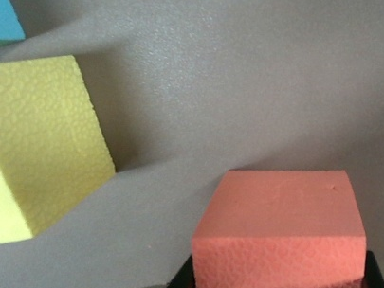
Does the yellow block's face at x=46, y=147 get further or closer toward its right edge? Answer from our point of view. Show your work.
Normal (right, down, forward): x=0.92, y=-0.17, z=-0.35
Result: further

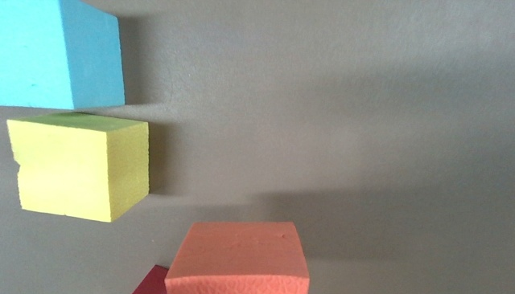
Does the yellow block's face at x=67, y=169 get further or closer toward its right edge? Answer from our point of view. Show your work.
Normal (right, down, forward): x=-0.10, y=0.17, z=-0.98
Result: closer

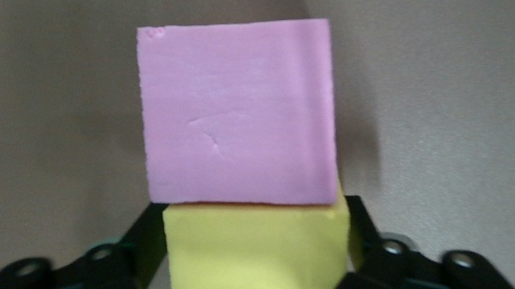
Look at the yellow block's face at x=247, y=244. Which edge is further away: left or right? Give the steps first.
Normal (right, down, forward): x=-0.18, y=0.27, z=-0.95
Result: left

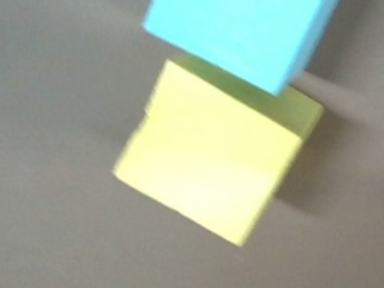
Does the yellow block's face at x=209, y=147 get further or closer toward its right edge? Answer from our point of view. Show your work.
Normal (right, down, forward): x=-0.35, y=0.28, z=-0.89
Result: closer

